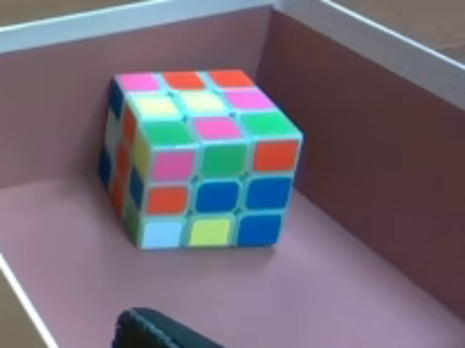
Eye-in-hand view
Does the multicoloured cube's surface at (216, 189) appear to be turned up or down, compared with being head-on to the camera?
Down
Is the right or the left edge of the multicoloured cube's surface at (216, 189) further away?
Right
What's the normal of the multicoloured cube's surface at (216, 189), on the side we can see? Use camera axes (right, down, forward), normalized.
(0.37, 0.61, -0.70)
